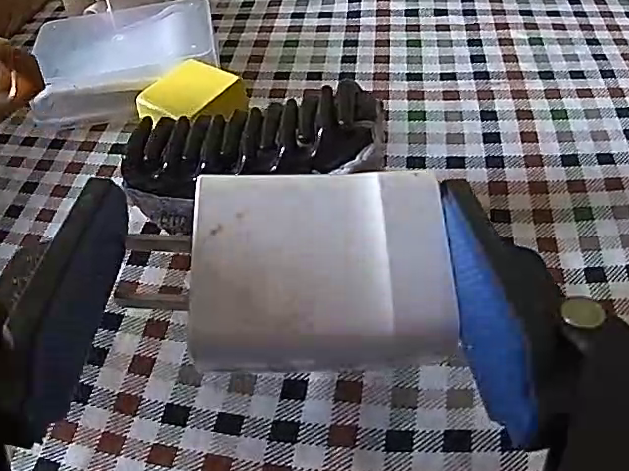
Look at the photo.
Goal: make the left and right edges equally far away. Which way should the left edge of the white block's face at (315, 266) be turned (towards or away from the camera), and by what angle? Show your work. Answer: Normal (right, down, forward): (0.01, -0.38, -0.92)
Result: Turn it 1 deg away from the camera
